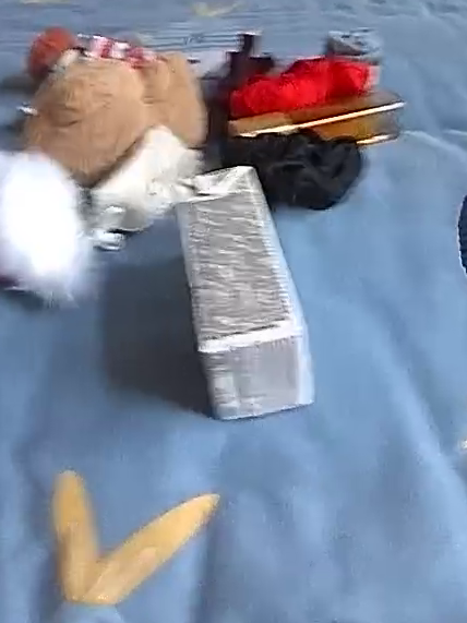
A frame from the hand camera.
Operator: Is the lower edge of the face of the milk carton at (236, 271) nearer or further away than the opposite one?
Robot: nearer
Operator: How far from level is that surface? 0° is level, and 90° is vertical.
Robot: 4°
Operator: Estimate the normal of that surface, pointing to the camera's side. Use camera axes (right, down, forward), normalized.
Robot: [-0.11, -0.66, -0.75]
